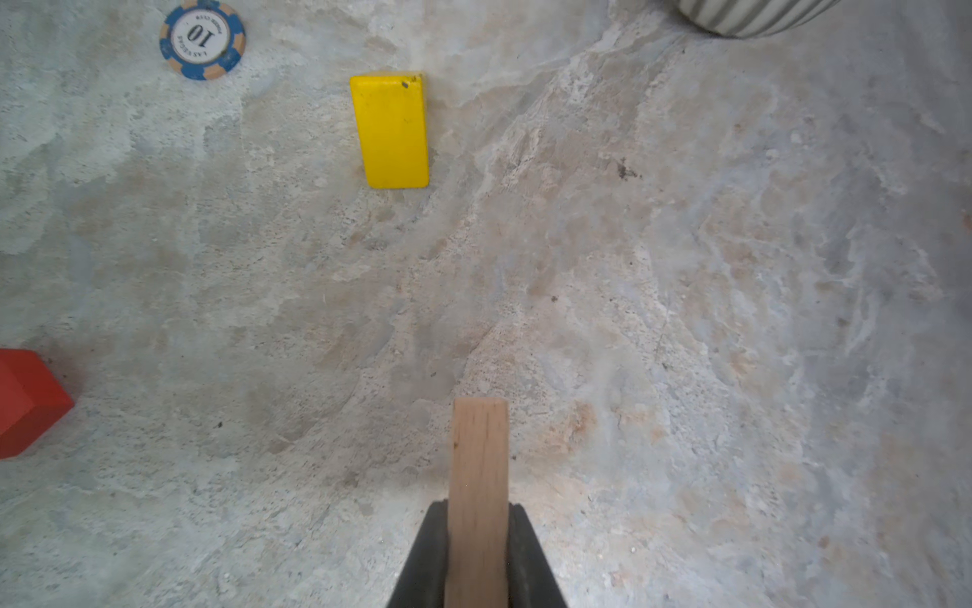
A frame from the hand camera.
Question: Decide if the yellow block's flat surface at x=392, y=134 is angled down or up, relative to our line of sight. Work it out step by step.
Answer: Normal (right, down, forward): [0.09, 0.55, -0.83]
Result: down

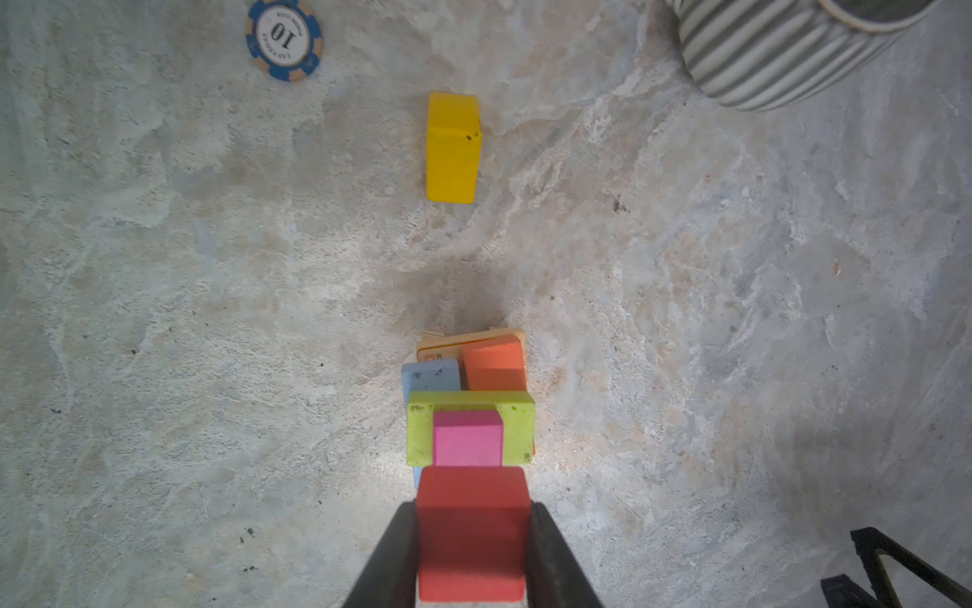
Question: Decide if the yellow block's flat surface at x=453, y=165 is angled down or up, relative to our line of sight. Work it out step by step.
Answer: Normal (right, down, forward): [0.09, 0.77, -0.63]
Result: down

